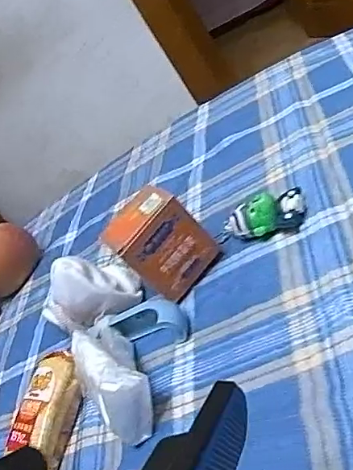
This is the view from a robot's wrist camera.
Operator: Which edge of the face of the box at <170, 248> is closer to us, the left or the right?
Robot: Left.
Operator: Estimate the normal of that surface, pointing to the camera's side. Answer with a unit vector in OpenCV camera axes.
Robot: [0.38, 0.24, -0.89]
